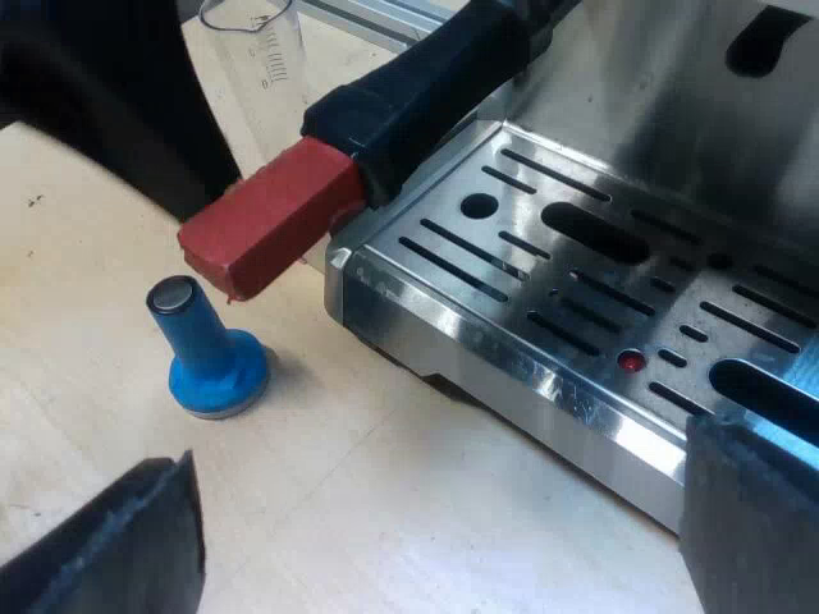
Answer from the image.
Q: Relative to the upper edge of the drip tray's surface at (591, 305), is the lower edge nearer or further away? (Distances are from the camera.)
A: nearer
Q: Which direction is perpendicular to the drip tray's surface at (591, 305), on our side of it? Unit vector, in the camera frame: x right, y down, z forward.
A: x=-0.14, y=-0.63, z=-0.76
